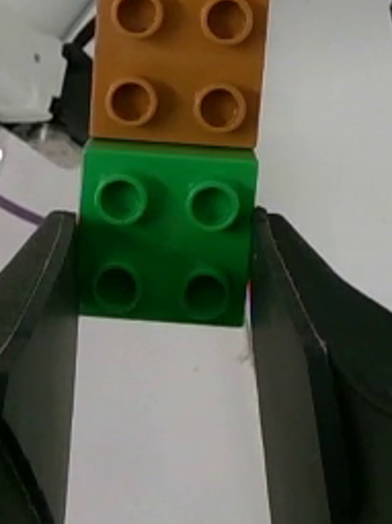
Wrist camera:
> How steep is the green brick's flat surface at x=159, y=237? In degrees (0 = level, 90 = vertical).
63 degrees
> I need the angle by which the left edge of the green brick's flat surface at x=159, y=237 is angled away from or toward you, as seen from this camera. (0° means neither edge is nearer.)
0 degrees
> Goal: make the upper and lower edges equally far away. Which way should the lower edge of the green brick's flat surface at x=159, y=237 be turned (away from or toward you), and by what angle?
turn it toward me by 13 degrees
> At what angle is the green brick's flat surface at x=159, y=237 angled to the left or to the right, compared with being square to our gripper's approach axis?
right by 2 degrees
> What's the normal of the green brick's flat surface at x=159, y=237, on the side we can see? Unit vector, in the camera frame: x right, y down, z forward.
x=0.05, y=0.25, z=-0.97
